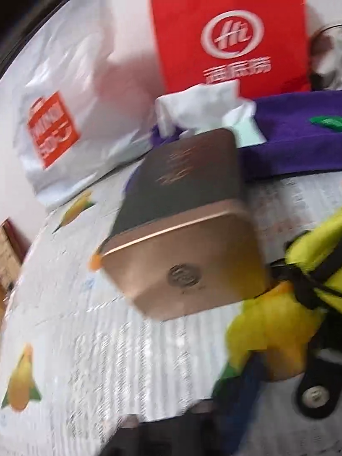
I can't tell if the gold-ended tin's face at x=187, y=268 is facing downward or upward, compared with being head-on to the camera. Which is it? Down.
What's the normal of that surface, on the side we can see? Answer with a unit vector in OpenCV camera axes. (-0.09, 0.59, -0.80)
